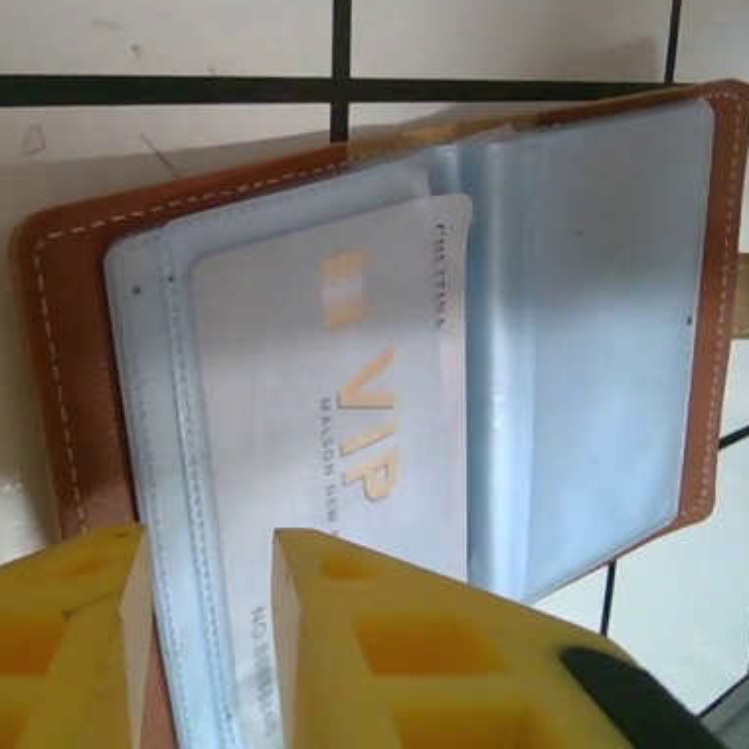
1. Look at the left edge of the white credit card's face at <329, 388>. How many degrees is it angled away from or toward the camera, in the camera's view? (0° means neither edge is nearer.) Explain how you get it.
Normal (right, down, forward): (0.70, 0.28, -0.66)
Result: 44 degrees toward the camera
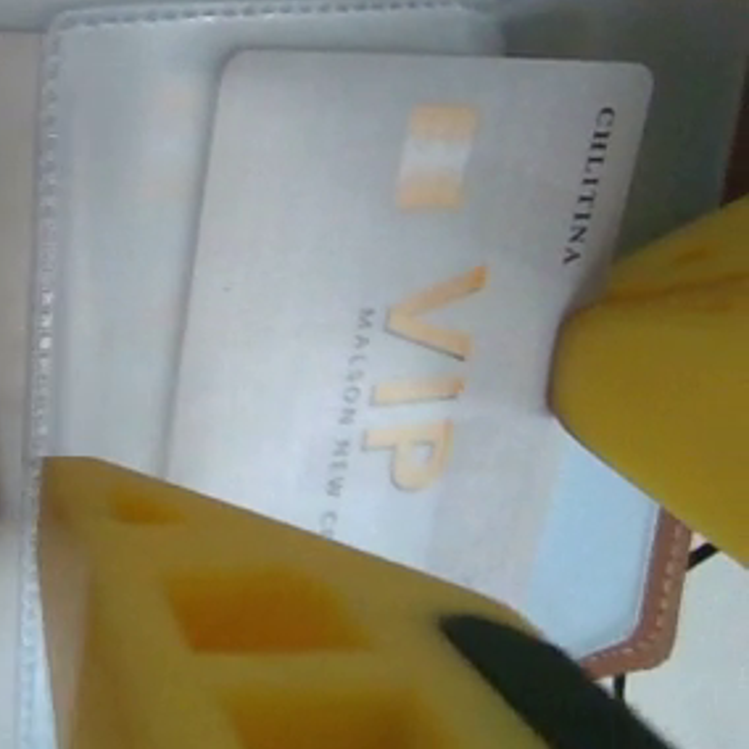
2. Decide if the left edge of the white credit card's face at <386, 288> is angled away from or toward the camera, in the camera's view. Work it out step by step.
Normal (right, down, forward): (0.66, 0.43, -0.62)
Result: toward the camera
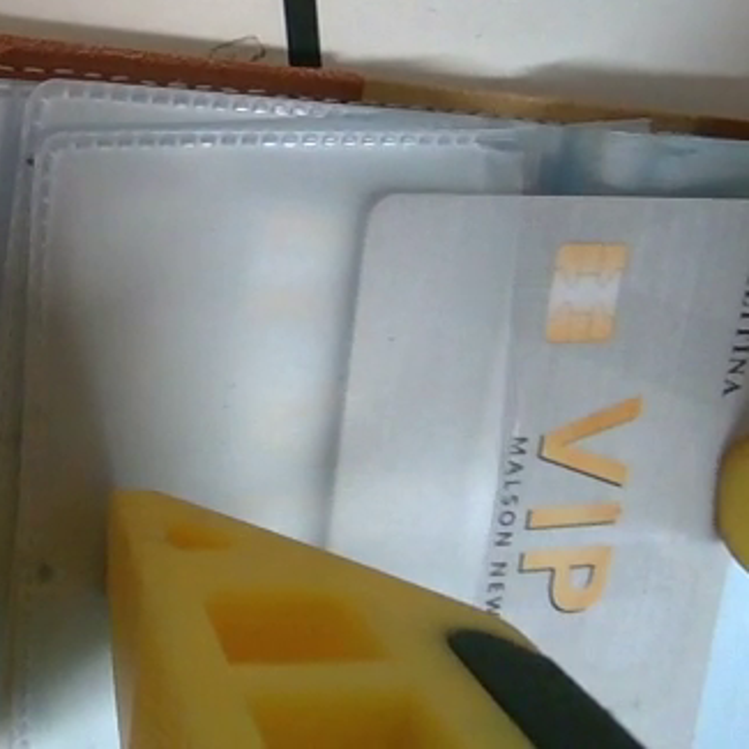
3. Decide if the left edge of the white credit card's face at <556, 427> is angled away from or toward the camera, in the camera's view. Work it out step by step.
Normal (right, down, forward): (0.50, 0.35, -0.79)
Result: toward the camera
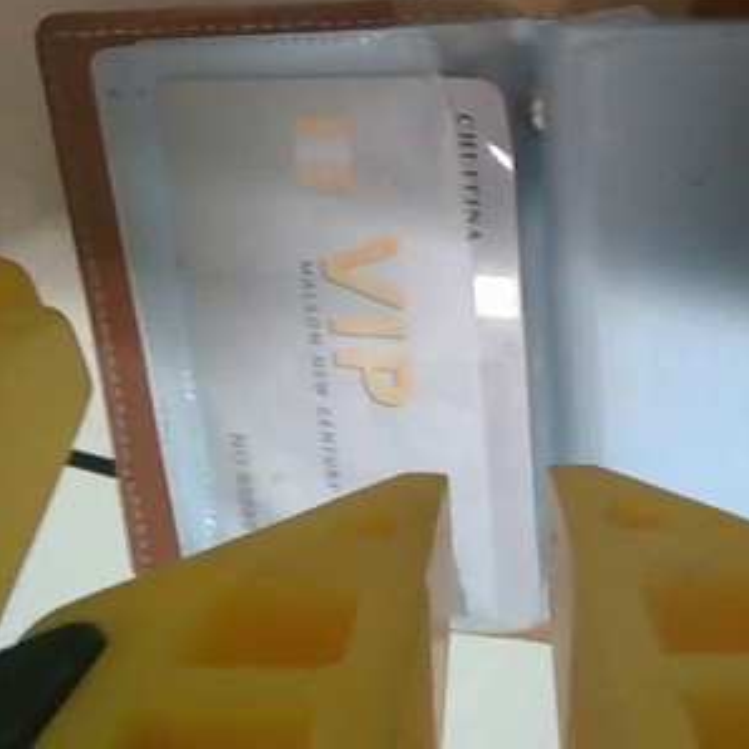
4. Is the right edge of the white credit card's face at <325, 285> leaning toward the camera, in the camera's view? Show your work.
Normal (right, down, forward): (-0.39, 0.46, -0.80)
Result: yes
